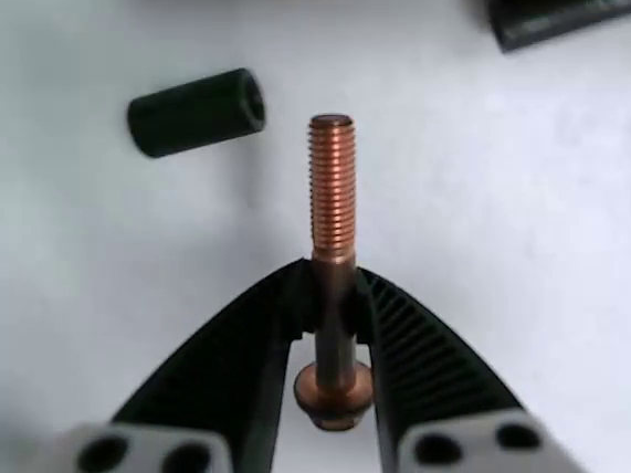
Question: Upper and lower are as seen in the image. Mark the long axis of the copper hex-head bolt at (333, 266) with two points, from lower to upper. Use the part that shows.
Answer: (335, 430) and (331, 115)

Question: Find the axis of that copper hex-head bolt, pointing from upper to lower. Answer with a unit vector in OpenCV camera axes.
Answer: (0.03, 0.91, 0.41)

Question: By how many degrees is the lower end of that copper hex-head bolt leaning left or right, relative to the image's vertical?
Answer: 1° right

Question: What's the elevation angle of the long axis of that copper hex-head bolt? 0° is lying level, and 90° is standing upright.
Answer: 7°

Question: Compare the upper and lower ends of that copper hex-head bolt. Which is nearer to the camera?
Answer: upper

